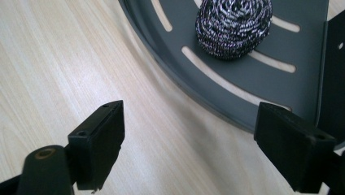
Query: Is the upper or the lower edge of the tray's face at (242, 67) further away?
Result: upper
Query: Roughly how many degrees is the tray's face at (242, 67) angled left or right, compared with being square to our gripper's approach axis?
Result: 4 deg left
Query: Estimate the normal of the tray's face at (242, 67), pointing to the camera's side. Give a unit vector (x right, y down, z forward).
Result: [-0.06, -0.10, -0.99]
